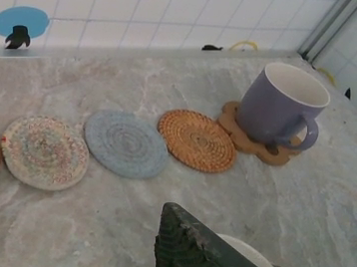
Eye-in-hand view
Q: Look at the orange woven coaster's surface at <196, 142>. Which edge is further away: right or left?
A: Right
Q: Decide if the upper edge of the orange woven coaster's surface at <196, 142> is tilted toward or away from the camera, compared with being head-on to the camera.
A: Away
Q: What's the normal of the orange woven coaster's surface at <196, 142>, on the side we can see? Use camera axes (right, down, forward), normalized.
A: x=0.42, y=-0.65, z=-0.63
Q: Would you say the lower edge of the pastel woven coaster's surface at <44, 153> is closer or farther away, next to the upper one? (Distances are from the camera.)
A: Closer
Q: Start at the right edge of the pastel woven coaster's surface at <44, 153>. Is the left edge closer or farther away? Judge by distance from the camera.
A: Closer
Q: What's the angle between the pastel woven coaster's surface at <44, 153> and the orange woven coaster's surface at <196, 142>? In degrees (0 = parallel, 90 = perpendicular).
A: 1°
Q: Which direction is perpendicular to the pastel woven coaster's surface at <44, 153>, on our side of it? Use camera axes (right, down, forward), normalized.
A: x=0.43, y=-0.65, z=-0.63
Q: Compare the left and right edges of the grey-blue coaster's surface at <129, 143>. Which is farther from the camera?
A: Right
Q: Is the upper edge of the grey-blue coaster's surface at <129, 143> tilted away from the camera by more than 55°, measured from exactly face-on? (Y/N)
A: N
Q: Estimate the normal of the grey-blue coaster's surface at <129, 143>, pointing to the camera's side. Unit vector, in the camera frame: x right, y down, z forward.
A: x=0.41, y=-0.65, z=-0.64
